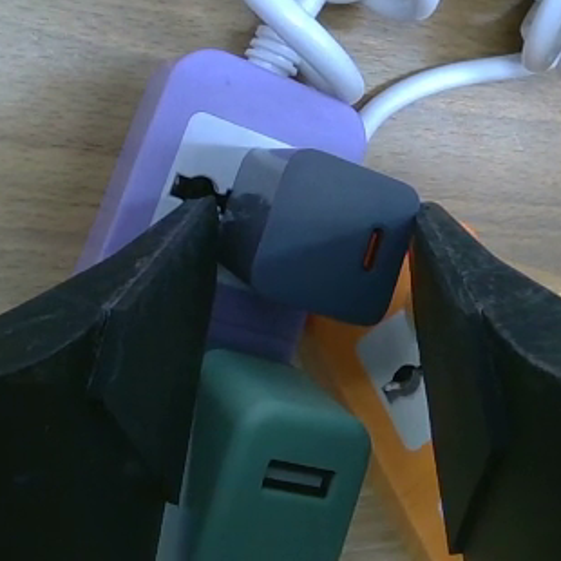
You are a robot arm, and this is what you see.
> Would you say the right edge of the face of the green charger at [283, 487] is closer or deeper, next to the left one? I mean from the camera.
Deeper.
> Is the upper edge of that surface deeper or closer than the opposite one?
Closer.
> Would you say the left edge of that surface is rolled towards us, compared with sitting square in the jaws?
Yes.
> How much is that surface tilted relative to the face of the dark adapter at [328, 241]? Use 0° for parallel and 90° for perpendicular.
2°.
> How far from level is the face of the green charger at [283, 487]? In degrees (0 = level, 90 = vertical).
1°.
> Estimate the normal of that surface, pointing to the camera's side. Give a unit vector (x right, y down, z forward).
[0.30, 0.19, -0.94]
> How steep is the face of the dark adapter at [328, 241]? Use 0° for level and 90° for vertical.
1°.
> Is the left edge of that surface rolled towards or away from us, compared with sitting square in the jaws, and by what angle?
Towards by 22°.
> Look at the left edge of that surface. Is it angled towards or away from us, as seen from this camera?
Towards.
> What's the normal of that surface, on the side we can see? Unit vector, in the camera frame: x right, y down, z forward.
[0.29, 0.23, -0.93]
